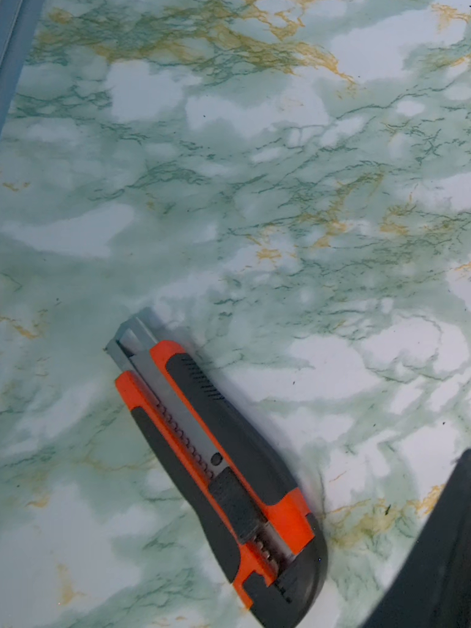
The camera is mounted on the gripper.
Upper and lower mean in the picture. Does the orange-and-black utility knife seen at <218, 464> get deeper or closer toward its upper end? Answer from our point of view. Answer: deeper
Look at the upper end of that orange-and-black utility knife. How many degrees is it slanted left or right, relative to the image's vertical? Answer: 34° left
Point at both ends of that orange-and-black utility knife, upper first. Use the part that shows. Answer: <123, 321> and <312, 606>
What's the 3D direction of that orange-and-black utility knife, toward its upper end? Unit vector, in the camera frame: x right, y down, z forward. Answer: x=-0.50, y=-0.75, z=0.43
